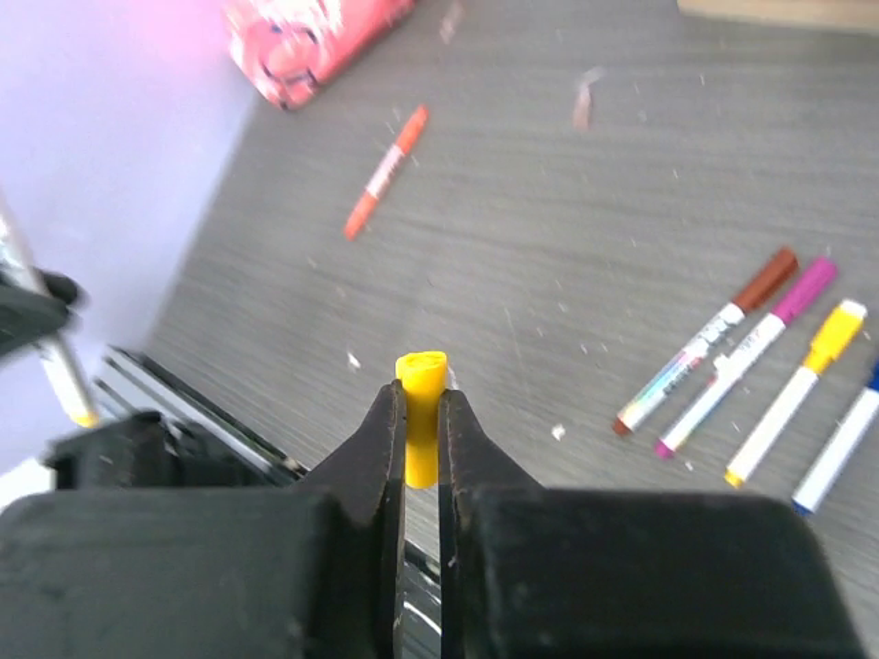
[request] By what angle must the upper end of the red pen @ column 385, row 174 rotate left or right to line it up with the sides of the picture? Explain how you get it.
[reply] Ends: upper column 427, row 107; lower column 345, row 237
Result: turn it 32° left
